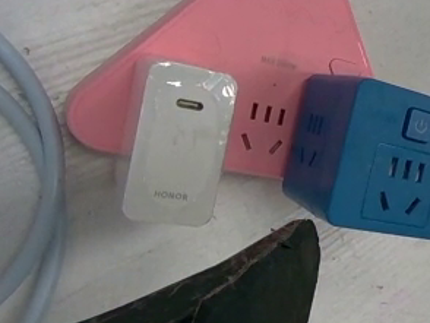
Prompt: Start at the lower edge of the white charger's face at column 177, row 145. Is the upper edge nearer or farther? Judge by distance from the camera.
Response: nearer

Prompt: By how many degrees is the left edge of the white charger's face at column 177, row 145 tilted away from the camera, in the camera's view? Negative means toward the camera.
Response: -4

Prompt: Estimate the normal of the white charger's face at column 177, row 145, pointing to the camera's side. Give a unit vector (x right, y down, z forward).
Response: [0.12, 0.17, -0.98]

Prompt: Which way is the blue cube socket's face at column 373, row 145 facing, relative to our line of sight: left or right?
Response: right

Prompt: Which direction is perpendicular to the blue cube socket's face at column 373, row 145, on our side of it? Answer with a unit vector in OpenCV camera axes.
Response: [0.18, 0.14, -0.97]

